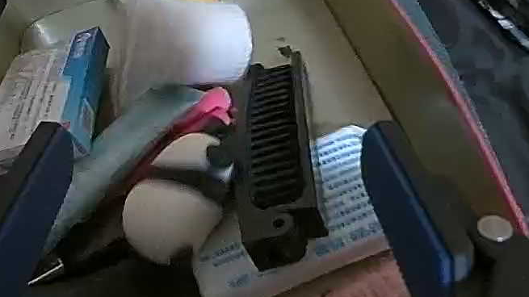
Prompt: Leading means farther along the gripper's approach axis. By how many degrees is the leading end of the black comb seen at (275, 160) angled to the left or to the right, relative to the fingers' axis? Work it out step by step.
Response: Ends: upper (268, 49); lower (279, 270)
Axis, lower to upper (right, down, forward): [-0.03, -0.73, 0.69]
Fingers: [-0.09, -0.53, 0.84]
Result: 3° right

